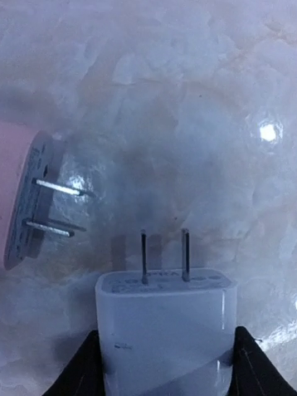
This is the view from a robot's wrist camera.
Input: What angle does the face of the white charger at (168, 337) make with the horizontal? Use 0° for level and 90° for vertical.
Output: 4 degrees
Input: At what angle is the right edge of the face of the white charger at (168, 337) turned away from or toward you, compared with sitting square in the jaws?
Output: 7 degrees away from me
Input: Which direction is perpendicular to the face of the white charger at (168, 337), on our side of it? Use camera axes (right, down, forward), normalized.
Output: (0.06, -0.05, -1.00)
